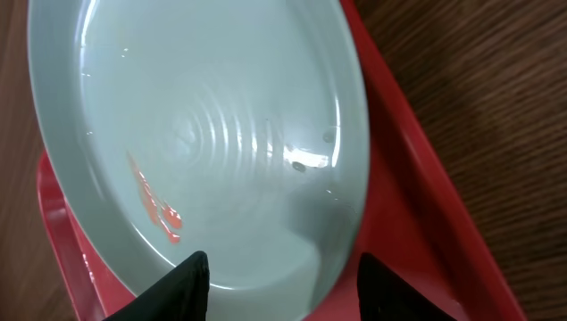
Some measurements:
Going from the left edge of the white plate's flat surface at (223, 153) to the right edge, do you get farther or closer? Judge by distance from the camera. closer
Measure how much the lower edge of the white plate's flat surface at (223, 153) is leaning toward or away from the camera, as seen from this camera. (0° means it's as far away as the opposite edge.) 13 degrees away
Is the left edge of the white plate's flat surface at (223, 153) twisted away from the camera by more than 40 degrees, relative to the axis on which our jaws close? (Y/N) N
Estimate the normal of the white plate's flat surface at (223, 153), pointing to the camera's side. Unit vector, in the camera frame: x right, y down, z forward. (-0.51, 0.19, -0.84)
